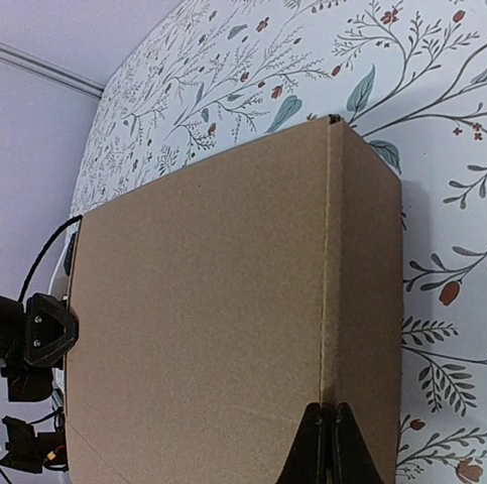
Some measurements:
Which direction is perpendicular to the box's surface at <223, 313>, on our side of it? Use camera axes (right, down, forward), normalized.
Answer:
(-0.70, -0.21, -0.69)
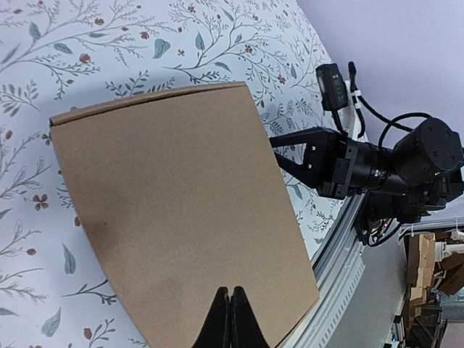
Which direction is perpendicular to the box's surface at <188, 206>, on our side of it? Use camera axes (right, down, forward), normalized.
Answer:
(0.60, -0.16, -0.78)
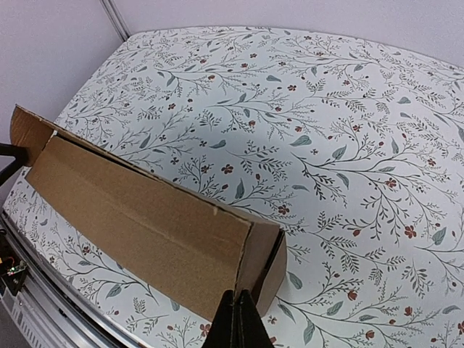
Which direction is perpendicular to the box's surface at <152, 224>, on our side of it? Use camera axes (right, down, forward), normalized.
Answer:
(-0.27, -0.31, -0.91)
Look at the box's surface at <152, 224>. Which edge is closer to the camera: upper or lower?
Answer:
Lower
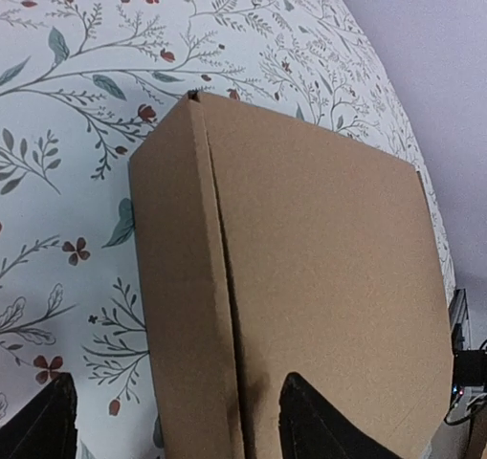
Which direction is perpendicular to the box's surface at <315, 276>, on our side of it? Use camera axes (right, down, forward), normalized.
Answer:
(0.63, -0.22, -0.74)
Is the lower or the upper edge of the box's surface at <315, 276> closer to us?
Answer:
Lower
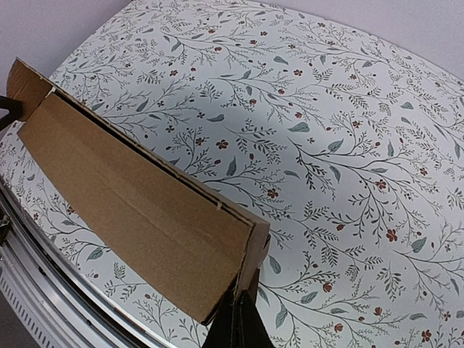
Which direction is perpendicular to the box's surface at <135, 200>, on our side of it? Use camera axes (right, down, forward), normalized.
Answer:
(-0.13, -0.36, -0.92)
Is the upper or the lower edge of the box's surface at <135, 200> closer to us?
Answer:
Lower
